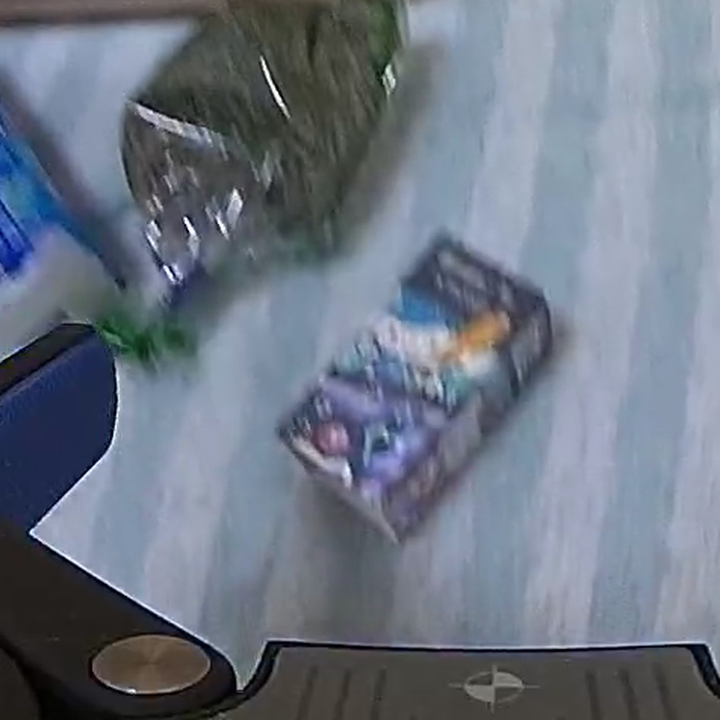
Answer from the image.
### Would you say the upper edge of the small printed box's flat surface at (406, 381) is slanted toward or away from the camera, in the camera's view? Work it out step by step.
Normal (right, down, forward): [-0.14, -0.35, -0.93]
Result: Away

